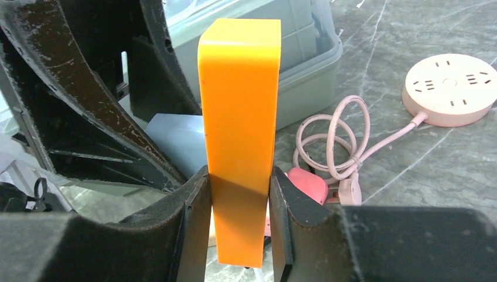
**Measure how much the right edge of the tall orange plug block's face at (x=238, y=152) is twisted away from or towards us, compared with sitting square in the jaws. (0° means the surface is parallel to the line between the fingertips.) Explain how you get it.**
Normal (right, down, forward): x=-0.09, y=0.59, z=-0.80
Line between the fingertips: x=1.00, y=0.00, z=-0.02
Result: 4 degrees towards

